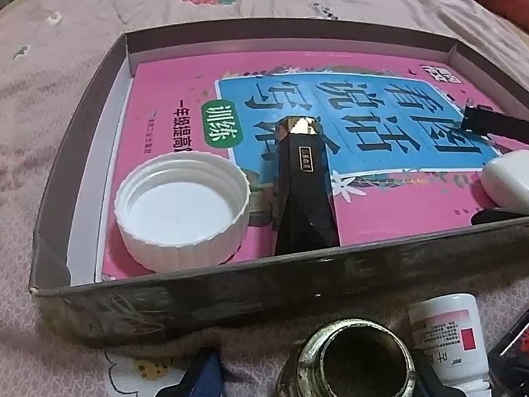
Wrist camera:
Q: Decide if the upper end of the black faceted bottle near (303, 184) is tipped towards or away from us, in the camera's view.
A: away from us
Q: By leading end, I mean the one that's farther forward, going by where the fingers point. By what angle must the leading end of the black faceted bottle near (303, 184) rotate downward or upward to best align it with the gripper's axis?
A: turn it downward by 44 degrees
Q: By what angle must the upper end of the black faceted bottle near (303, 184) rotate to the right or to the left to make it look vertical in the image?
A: turn it to the right by 2 degrees
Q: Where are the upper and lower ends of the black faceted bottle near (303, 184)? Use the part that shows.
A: (301, 115) and (305, 253)
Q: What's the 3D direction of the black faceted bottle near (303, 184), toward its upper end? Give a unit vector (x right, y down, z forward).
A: [0.04, -0.75, 0.66]
